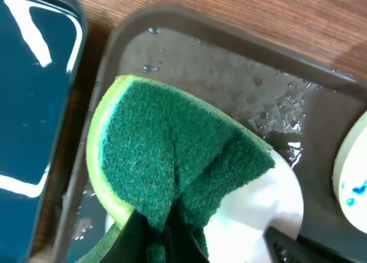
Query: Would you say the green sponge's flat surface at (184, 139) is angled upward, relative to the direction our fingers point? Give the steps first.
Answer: Normal (right, down, forward): [0.28, -0.18, -0.94]
Fingers: [-0.09, -0.44, 0.89]
Result: yep
